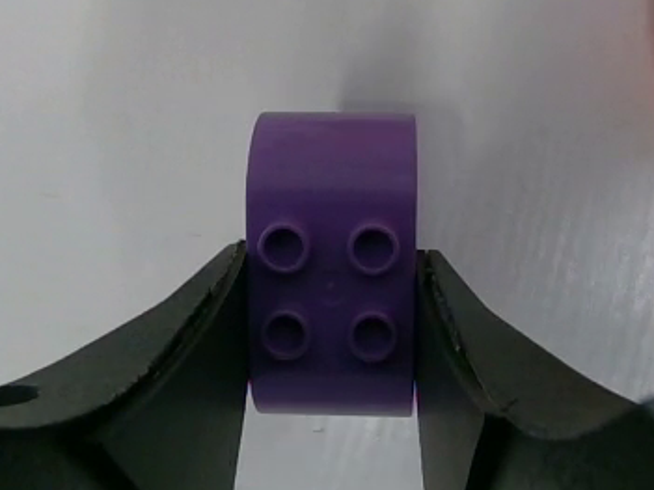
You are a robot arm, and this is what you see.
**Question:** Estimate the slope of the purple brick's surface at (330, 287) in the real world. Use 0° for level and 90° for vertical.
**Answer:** 7°

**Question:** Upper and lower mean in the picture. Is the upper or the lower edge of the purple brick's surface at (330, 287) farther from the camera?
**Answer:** the lower edge

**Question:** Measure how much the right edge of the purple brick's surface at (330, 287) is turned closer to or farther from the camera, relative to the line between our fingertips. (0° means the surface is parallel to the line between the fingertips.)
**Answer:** 2° closer to the camera

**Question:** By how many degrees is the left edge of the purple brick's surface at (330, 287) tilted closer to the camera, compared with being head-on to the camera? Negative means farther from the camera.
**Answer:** -5

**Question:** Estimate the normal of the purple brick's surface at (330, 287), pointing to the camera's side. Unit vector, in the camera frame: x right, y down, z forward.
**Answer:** (-0.10, 0.15, -0.98)

